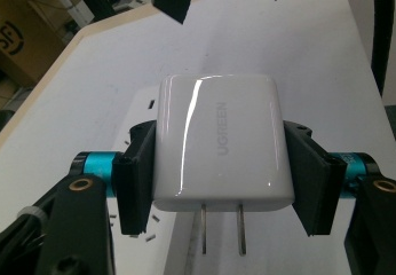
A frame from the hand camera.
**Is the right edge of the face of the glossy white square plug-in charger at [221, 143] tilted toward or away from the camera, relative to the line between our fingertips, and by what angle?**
4 degrees toward

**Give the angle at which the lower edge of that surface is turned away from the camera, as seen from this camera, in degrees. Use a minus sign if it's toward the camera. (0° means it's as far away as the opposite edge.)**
-21

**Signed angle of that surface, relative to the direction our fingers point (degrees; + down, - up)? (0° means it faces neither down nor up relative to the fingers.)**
-41

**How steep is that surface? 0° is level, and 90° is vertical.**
26 degrees

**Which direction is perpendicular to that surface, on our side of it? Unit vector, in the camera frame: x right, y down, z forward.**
(-0.05, -0.37, -0.93)

